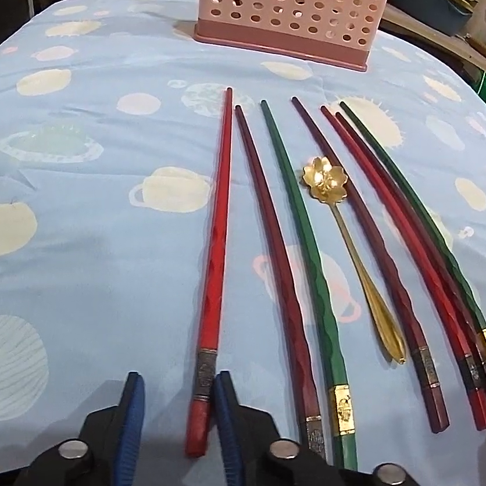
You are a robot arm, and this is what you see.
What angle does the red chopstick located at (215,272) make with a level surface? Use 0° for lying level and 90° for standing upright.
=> 0°
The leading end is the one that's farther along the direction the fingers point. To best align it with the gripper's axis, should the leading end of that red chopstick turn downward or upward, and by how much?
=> turn it 45° downward
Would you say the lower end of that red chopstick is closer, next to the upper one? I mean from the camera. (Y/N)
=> Y
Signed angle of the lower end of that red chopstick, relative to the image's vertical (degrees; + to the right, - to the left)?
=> -5
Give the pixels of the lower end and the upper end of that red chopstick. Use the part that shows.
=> (194,457) and (229,87)
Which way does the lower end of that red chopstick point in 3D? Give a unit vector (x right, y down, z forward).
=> x=-0.03, y=0.79, z=-0.61
